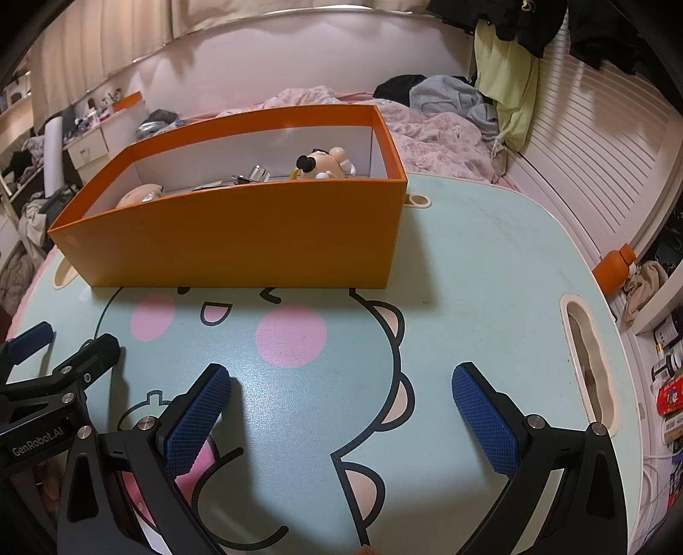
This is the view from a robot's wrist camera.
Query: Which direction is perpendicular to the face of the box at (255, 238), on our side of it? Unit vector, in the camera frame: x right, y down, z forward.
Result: (-0.01, 0.80, -0.60)
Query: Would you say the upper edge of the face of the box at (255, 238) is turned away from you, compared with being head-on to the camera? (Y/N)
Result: N
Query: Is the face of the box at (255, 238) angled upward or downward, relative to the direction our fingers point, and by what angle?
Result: downward by 41°
